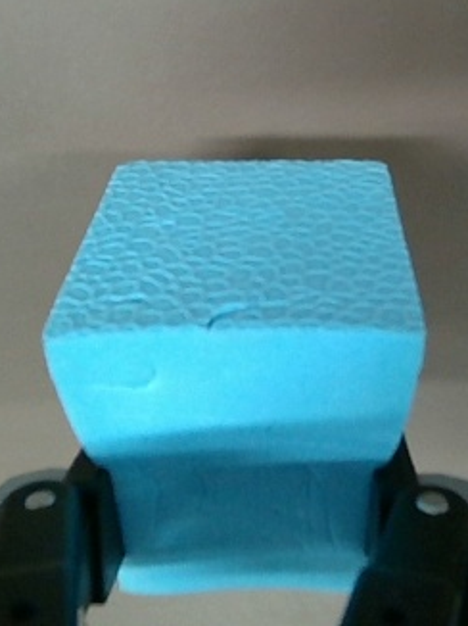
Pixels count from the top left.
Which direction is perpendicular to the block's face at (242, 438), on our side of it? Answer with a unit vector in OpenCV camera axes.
[-0.08, 0.57, -0.82]
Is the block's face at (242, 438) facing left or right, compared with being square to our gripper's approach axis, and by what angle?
1° left
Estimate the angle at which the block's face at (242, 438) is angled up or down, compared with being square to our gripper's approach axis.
17° down
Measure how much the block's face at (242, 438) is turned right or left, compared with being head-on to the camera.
5° left
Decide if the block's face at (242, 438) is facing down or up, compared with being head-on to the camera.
Down
